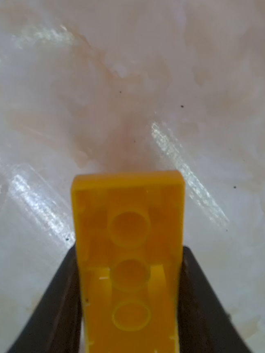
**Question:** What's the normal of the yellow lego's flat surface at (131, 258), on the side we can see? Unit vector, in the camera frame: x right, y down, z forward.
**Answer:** x=0.04, y=0.48, z=-0.88

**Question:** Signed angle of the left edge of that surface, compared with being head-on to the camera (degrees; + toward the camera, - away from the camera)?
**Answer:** 3

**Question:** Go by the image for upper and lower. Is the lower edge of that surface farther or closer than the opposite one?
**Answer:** Farther.

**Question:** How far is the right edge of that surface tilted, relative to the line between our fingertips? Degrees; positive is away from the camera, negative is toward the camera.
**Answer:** 1

